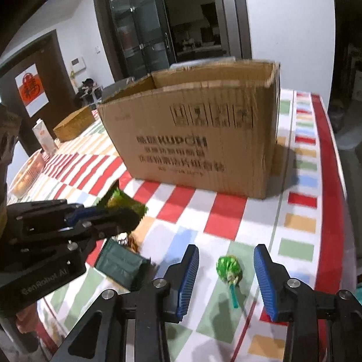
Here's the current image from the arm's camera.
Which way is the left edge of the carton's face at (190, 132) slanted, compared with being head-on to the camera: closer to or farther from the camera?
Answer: farther from the camera
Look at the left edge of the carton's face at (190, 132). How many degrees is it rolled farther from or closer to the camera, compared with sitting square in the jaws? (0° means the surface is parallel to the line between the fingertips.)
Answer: farther from the camera by 18°
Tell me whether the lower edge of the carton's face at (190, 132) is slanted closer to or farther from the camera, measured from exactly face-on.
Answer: farther from the camera
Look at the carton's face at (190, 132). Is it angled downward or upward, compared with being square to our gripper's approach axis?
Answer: downward
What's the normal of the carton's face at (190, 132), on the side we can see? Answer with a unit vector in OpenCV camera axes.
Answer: x=-0.44, y=0.72, z=-0.53
